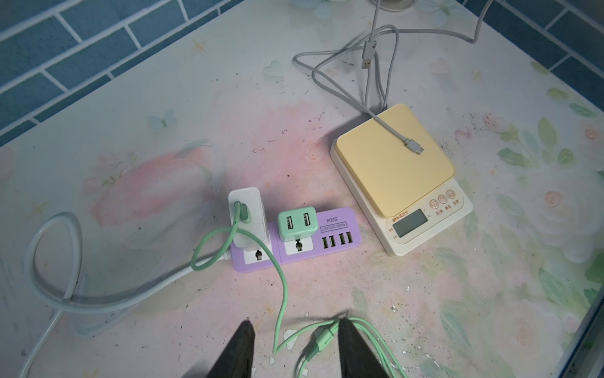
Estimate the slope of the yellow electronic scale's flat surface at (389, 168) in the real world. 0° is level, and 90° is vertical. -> 1 deg
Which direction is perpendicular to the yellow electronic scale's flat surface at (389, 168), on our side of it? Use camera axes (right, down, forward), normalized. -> x=0.07, y=-0.30, z=-0.95
